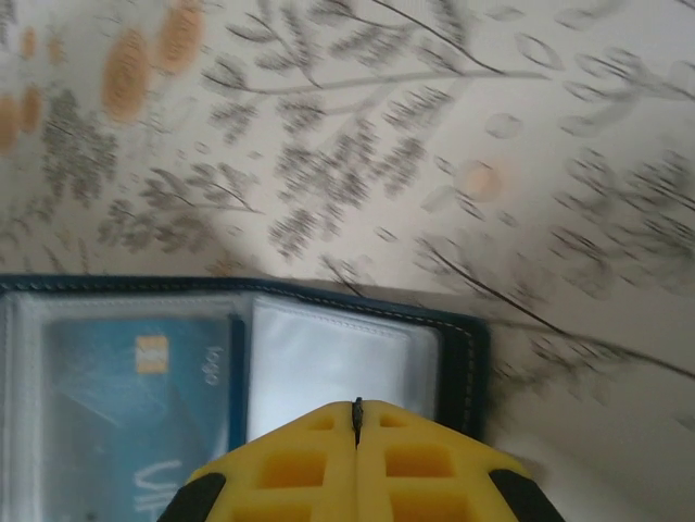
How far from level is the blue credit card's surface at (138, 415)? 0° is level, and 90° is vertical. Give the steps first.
Normal (right, down, forward): (0.55, 0.10, -0.83)
Up: (-0.56, 0.01, -0.83)
Result: 68°.
